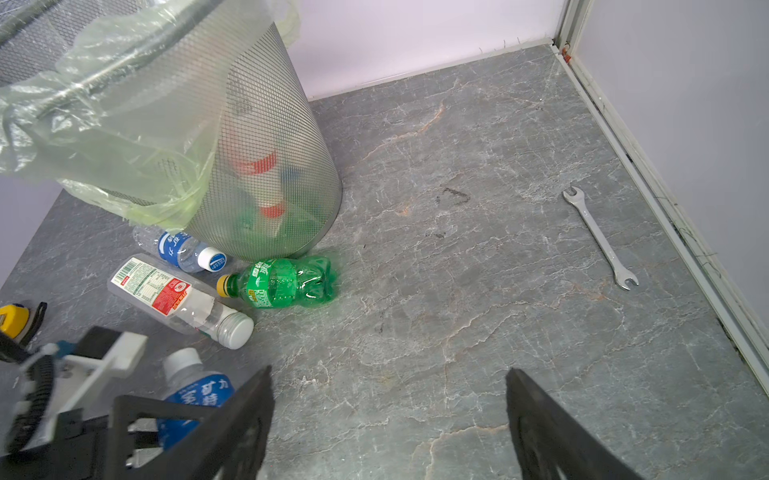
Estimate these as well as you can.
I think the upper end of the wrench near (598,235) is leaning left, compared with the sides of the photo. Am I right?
Yep
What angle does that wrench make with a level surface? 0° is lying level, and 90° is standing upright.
0 degrees
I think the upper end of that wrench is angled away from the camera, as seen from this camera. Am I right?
Yep
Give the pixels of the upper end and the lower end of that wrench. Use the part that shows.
(569,187) and (631,289)
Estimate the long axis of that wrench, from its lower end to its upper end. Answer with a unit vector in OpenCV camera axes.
(-0.15, -0.86, 0.49)
